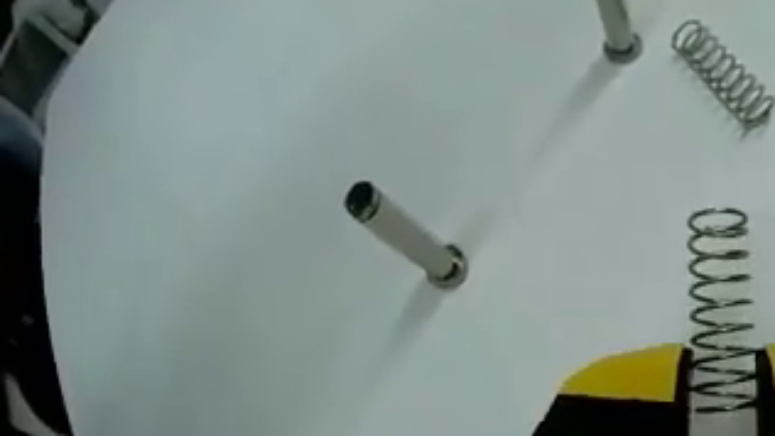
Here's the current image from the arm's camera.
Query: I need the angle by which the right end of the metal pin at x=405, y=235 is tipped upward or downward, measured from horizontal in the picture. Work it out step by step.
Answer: Ends: right x=463, y=279; left x=349, y=189
Result: Downward by 38 degrees.
